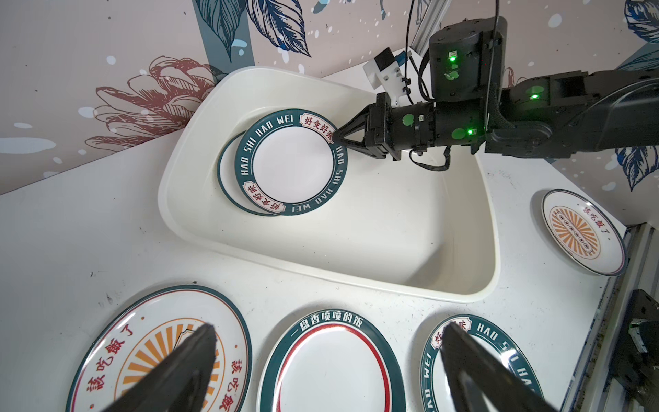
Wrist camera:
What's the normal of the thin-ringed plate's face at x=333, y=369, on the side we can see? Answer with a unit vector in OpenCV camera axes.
[0.20, -0.39, -0.90]

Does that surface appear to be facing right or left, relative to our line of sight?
right

